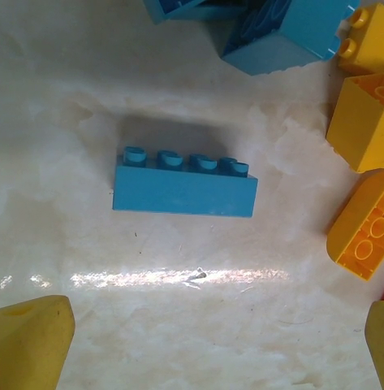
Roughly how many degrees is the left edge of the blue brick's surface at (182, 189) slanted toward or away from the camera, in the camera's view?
11° toward
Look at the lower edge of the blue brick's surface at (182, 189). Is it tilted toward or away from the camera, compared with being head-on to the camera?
Away
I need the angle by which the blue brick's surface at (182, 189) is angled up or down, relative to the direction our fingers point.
11° up
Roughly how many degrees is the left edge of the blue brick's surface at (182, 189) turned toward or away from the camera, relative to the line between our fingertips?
17° toward
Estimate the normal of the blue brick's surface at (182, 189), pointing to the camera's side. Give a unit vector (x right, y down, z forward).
(0.22, 0.24, -0.95)
